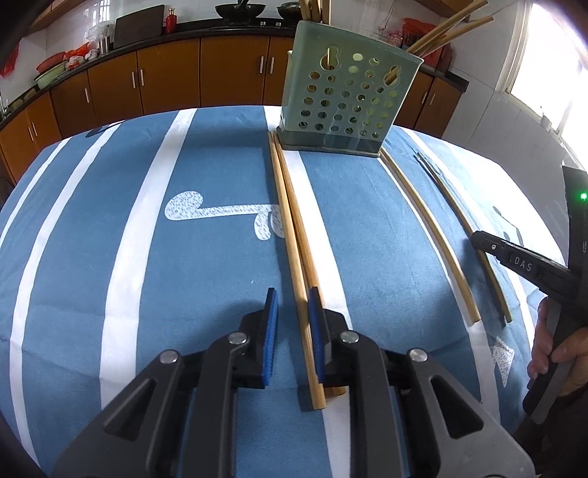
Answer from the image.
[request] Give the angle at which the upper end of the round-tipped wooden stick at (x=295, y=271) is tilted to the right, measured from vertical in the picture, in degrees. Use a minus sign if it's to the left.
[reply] -10
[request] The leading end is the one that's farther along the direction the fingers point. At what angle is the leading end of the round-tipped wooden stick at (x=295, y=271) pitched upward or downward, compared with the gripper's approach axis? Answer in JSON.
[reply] {"direction": "up", "degrees": 40}
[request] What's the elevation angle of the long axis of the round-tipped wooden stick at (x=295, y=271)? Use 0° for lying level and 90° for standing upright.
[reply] 1°.
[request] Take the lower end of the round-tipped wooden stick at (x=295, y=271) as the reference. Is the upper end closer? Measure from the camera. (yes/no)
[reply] No.
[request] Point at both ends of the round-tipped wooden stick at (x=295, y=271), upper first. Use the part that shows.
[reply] (x=272, y=132) and (x=319, y=409)
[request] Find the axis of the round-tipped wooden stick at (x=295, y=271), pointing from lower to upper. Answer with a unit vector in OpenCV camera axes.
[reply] [-0.15, -0.81, 0.57]
